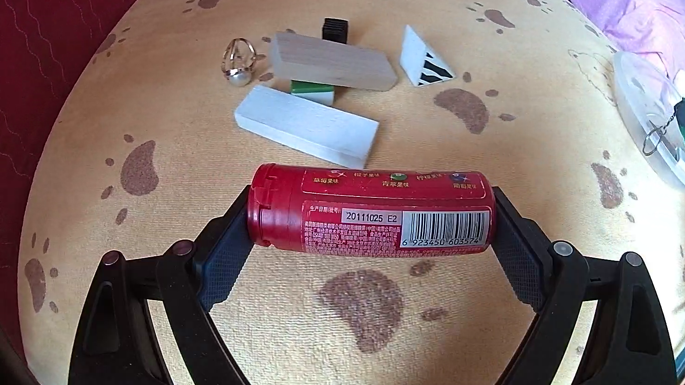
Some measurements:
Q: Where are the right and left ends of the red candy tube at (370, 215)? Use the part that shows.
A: (495, 212) and (247, 203)
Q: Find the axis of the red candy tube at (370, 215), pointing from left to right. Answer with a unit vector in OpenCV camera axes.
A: (1.00, 0.05, -0.07)
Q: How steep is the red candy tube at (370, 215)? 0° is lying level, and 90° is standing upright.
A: 3 degrees
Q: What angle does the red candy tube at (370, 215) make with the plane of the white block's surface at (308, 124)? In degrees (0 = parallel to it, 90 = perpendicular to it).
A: 3 degrees
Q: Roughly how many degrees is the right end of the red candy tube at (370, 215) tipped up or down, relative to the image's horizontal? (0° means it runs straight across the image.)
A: down by 2 degrees
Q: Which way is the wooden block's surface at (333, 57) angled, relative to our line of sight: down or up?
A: up
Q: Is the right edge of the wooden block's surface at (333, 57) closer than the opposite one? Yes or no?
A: no
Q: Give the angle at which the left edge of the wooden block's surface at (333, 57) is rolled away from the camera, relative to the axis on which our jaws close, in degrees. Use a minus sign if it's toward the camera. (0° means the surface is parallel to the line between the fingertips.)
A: -30
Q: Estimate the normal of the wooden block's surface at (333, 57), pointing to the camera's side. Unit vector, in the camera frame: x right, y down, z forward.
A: (0.45, -0.38, -0.81)
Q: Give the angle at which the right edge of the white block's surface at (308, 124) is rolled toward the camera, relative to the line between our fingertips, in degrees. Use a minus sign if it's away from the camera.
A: -4
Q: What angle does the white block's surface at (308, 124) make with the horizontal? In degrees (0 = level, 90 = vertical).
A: 2 degrees
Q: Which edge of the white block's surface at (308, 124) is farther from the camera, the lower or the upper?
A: upper
